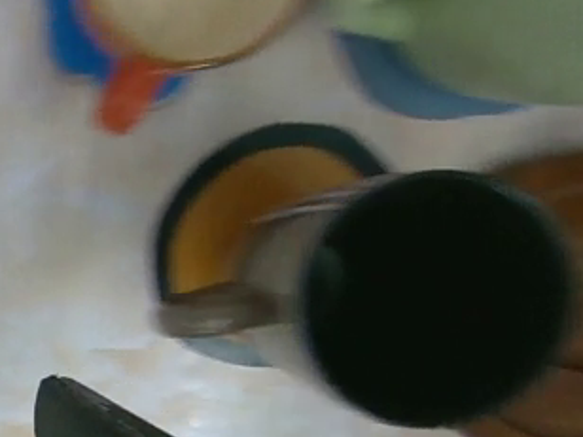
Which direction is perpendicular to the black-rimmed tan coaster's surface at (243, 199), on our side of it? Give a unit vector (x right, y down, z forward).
[0.39, 0.00, -0.92]
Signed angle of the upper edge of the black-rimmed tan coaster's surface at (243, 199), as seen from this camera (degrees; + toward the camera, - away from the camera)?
-1
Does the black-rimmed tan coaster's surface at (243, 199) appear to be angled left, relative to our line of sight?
no
